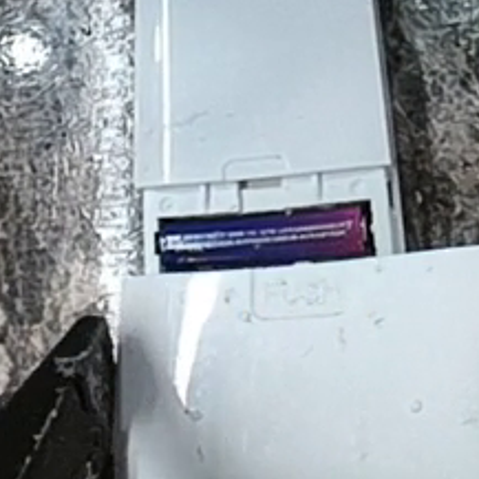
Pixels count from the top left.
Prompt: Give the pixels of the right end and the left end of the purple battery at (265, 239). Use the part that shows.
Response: (372, 226) and (157, 248)

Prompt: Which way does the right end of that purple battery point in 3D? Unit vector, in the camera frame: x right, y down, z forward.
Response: x=0.97, y=-0.10, z=-0.23

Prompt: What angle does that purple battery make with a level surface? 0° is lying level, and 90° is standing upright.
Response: 1°

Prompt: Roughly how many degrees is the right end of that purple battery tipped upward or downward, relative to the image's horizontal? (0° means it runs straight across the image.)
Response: Upward by 6°

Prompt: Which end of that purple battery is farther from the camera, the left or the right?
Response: The left end

